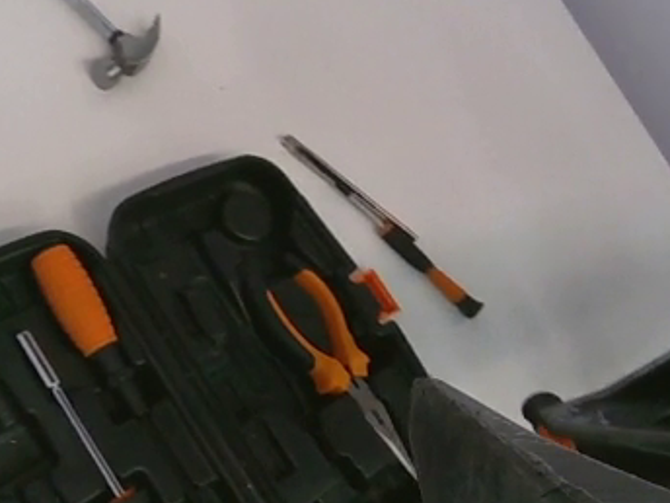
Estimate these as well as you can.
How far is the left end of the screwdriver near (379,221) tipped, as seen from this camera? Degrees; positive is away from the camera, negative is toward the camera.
-5

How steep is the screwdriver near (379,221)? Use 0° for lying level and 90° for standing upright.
1°.

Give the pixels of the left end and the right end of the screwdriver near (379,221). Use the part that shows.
(284,131) and (477,313)

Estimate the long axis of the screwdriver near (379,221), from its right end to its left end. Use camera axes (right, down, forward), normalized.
(-0.72, -0.69, -0.07)

